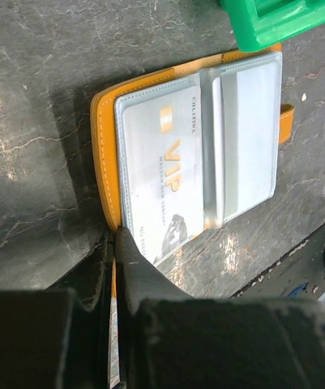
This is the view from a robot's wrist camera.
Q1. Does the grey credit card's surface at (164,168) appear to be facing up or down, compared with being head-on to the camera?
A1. Down

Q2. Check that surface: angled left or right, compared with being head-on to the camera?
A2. Right

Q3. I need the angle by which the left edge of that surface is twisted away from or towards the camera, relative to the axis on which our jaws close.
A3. 39 deg towards the camera

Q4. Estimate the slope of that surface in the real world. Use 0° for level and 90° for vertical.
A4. 2 deg

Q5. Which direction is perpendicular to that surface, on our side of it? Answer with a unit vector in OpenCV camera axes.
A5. (0.73, 0.26, -0.63)

